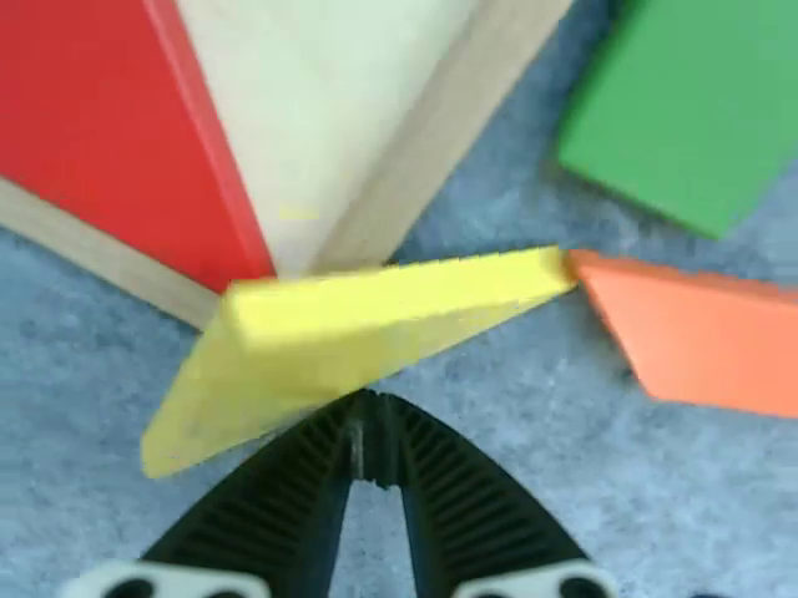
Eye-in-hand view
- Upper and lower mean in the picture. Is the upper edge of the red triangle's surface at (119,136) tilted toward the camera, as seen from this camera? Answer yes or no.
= Yes
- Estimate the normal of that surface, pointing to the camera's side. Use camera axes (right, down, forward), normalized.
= [-0.06, 0.52, -0.85]
